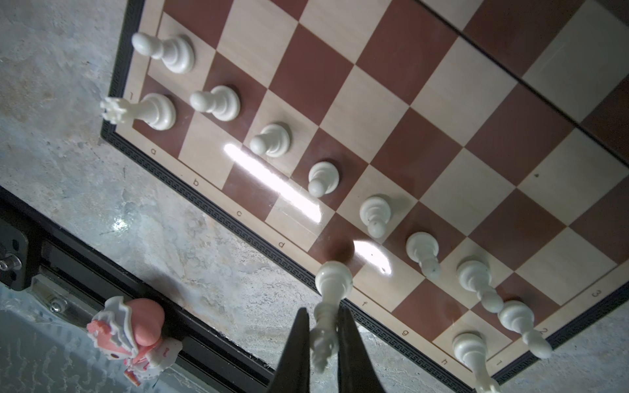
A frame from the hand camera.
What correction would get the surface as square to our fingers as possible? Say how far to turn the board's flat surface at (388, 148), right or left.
Turn it 10 deg right

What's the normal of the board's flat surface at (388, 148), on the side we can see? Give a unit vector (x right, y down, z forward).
(-0.20, 0.31, -0.93)

